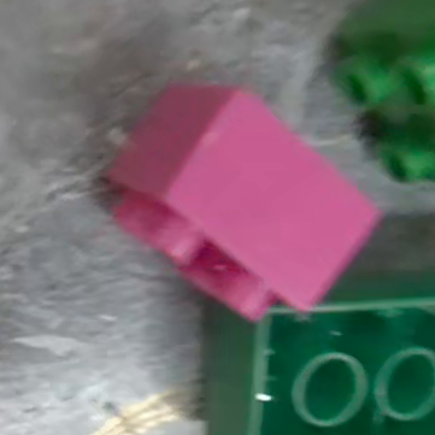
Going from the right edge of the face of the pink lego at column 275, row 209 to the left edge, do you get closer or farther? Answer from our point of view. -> Closer.
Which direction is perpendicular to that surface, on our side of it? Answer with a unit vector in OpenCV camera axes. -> x=0.39, y=0.18, z=-0.90
